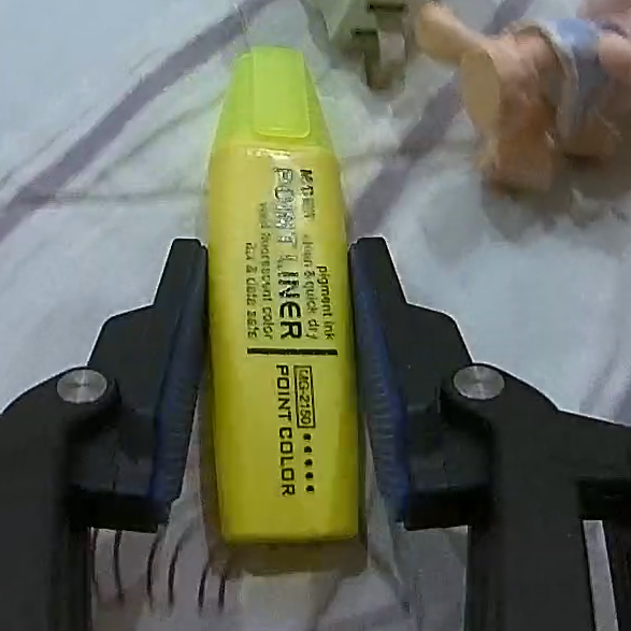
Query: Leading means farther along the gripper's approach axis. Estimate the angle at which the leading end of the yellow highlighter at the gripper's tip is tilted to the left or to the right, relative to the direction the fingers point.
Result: 2 degrees left
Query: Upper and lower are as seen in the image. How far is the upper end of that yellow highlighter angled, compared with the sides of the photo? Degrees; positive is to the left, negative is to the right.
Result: 2
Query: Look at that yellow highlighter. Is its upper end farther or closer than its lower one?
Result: farther
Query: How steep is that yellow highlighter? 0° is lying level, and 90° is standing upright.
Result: 5 degrees
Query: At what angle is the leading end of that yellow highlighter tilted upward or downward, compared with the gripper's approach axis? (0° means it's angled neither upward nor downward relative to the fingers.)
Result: 36 degrees up
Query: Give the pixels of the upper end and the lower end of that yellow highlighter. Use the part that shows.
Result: (268, 48) and (285, 543)
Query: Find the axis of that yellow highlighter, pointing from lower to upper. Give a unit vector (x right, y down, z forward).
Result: [-0.06, -0.94, 0.33]
